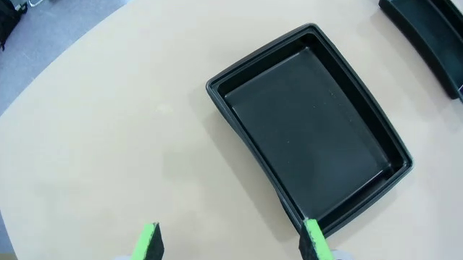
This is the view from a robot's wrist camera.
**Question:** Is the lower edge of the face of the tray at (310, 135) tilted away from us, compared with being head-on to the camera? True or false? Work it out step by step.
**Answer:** Normal (right, down, forward): [-0.09, -0.22, -0.97]
Result: False.

